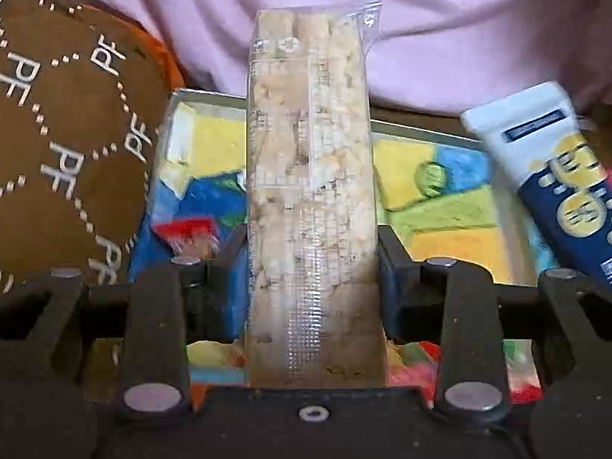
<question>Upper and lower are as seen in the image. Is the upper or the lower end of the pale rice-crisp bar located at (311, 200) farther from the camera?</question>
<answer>upper</answer>
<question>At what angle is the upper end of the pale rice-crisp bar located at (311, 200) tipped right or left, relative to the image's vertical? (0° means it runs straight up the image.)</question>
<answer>left by 1°</answer>
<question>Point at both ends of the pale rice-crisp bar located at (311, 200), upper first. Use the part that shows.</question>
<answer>(309, 8) and (314, 390)</answer>
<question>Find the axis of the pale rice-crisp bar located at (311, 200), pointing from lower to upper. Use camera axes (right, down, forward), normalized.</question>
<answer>x=-0.01, y=-0.98, z=0.21</answer>
